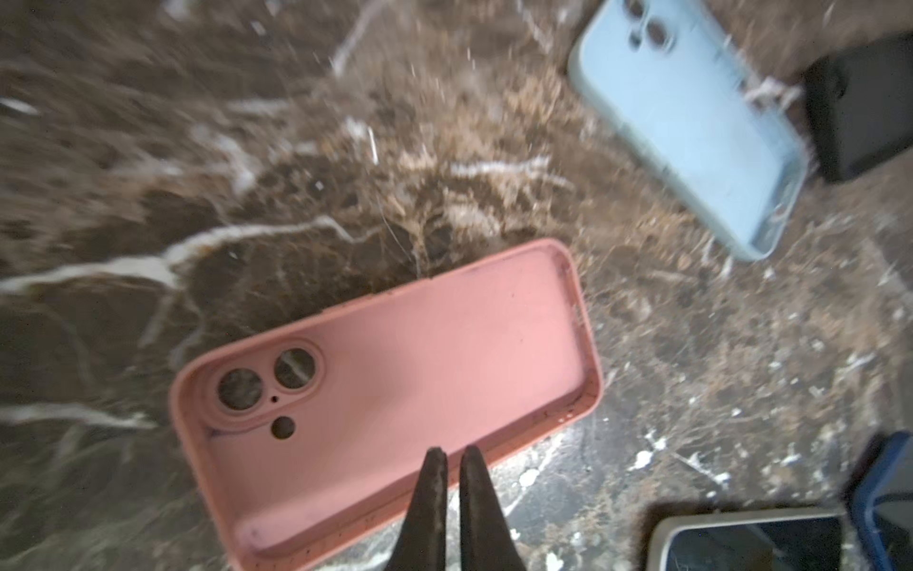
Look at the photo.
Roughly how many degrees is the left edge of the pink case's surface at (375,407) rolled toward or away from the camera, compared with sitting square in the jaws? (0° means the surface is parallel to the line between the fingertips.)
16 degrees toward
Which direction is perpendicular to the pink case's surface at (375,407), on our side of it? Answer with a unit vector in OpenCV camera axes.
x=0.29, y=-0.03, z=-0.96
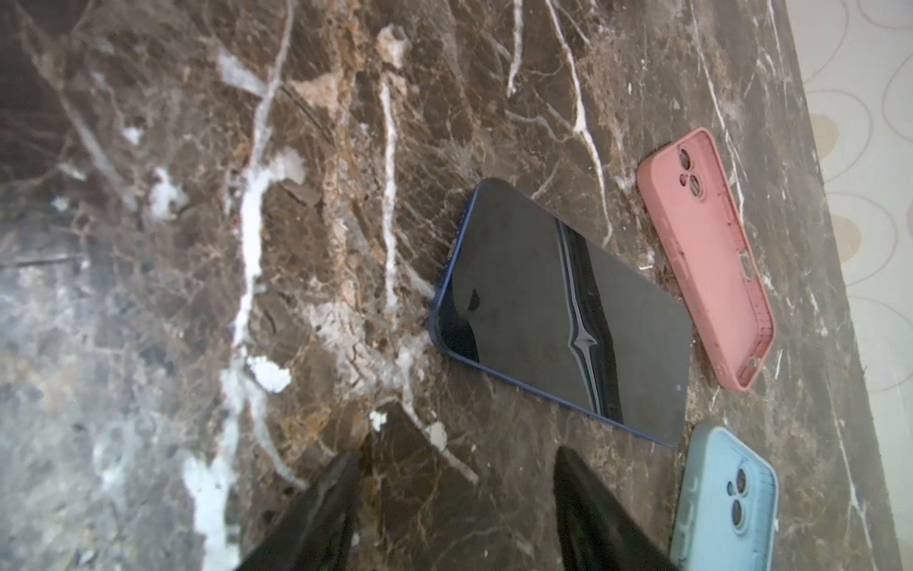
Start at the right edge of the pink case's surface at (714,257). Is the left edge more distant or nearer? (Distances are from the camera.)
nearer
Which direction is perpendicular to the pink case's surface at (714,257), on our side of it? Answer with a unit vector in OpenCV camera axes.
x=0.47, y=-0.10, z=-0.88
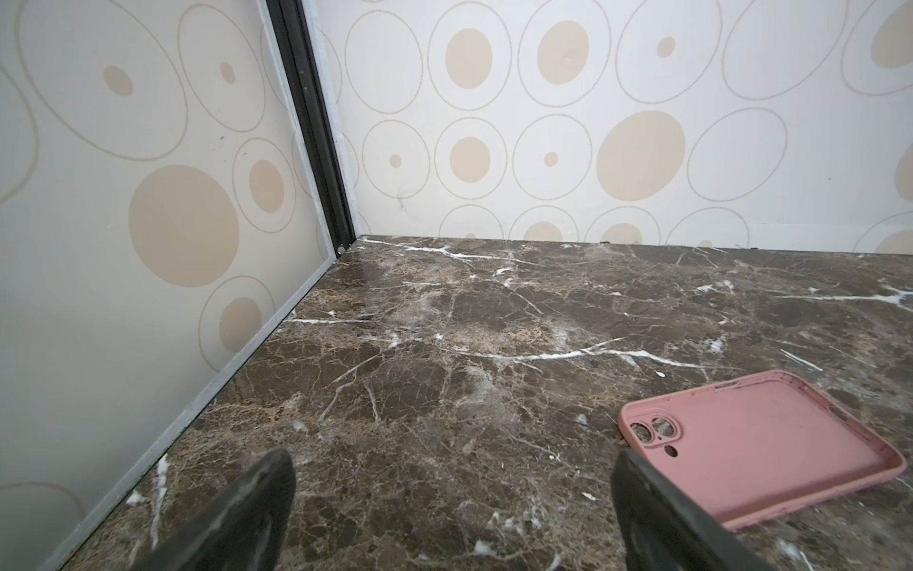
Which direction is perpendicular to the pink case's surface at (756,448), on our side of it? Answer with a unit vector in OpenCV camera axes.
x=-0.03, y=-0.82, z=-0.57
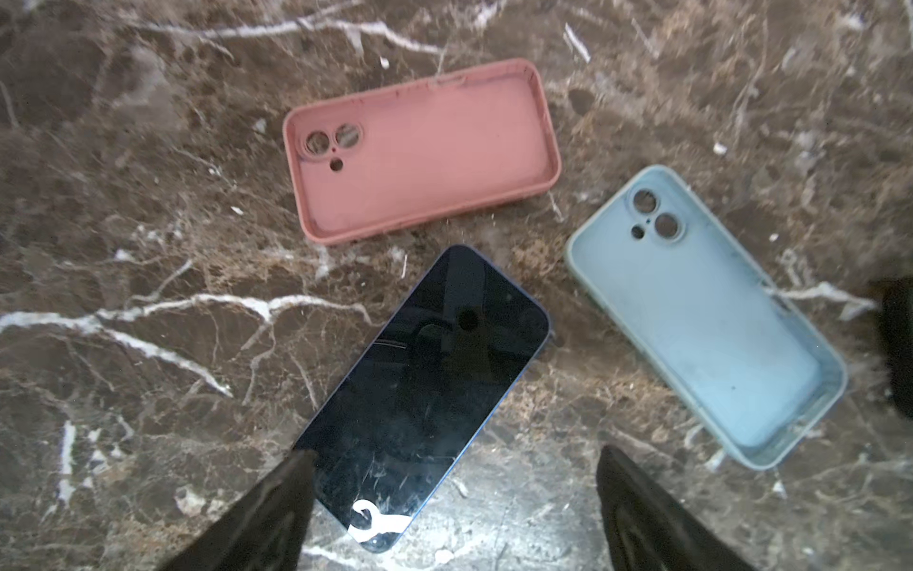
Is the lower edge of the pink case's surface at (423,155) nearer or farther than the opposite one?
nearer
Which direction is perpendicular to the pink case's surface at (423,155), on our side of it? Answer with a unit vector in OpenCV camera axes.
x=0.01, y=-0.10, z=-0.99
